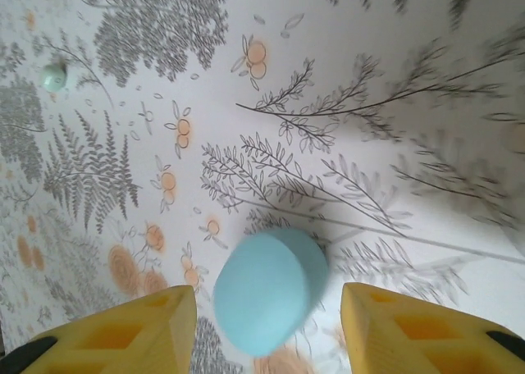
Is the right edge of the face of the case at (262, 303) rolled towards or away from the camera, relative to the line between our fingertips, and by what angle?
Towards by 33°.
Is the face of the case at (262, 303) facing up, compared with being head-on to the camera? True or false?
False.
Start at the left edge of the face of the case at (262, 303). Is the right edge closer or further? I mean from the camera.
Closer.
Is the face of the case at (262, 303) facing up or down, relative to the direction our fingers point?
Up.
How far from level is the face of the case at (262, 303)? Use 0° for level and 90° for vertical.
3°.
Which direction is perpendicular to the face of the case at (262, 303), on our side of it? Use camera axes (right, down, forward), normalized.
x=-0.54, y=0.16, z=-0.82
